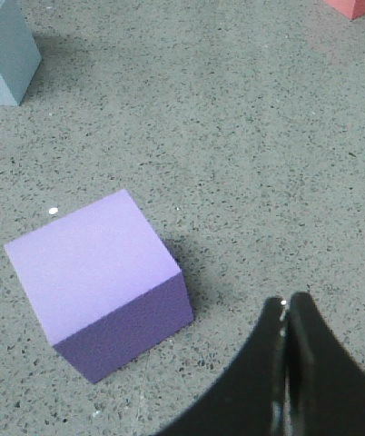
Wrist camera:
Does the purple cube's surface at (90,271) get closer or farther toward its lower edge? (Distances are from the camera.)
Closer.

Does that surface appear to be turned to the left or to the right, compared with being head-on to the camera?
Left.

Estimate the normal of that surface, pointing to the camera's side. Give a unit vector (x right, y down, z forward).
[-0.10, -0.56, -0.83]

